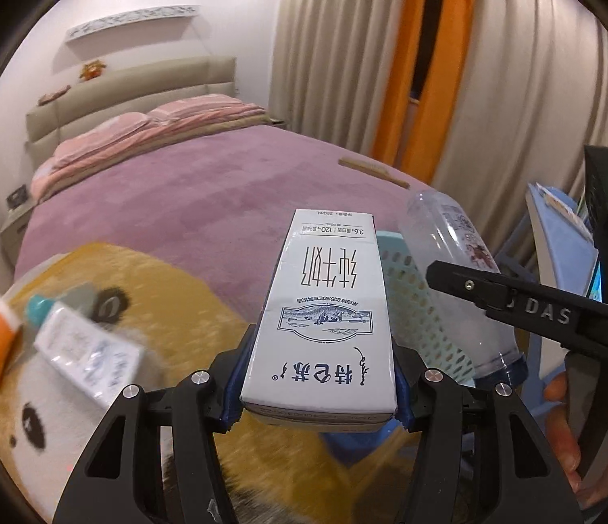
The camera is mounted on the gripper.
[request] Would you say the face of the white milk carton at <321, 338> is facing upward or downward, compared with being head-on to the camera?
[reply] Upward
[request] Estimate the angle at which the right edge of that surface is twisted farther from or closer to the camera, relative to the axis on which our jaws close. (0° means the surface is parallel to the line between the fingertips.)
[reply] Closer to the camera by 2°
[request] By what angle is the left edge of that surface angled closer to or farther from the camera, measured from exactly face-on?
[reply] Farther from the camera by 1°
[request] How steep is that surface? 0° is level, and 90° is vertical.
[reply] 8°
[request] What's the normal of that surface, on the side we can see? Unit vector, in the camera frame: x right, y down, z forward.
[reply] [-0.06, -0.75, -0.66]
